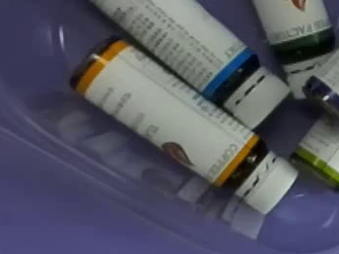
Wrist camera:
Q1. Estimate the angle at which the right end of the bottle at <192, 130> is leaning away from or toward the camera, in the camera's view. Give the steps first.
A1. Ends: right <285, 194>; left <86, 59>
Axis, left to right (right, down, forward): x=0.80, y=0.60, z=-0.06
Result: 2 degrees toward the camera

